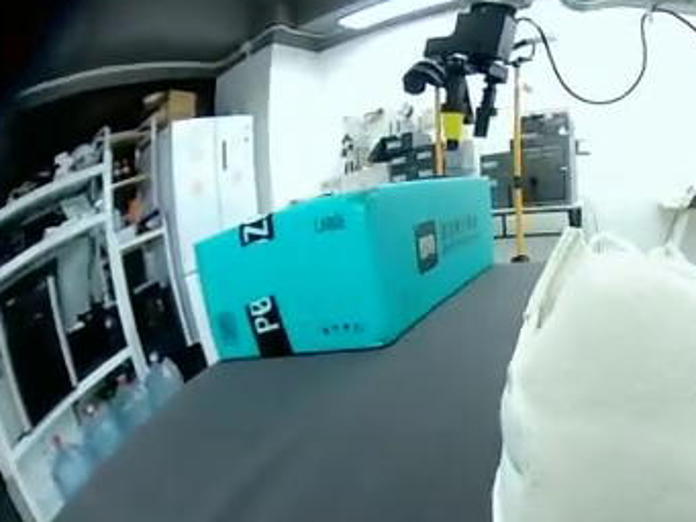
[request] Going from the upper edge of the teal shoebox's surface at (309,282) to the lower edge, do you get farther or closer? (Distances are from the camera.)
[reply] Farther.
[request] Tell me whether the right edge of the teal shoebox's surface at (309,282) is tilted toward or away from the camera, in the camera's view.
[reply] Toward.
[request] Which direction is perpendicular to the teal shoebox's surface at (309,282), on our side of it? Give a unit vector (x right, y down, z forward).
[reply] [-0.53, 0.23, -0.82]
